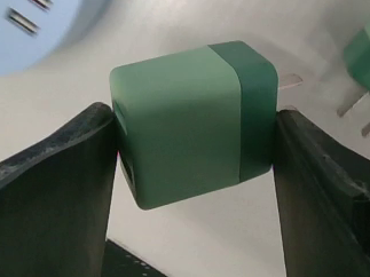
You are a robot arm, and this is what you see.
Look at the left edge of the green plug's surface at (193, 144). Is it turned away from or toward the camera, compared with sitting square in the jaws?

Toward

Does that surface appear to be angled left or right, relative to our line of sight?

Right

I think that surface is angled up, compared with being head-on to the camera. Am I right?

No

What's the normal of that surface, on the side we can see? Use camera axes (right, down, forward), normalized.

x=0.19, y=0.53, z=-0.82

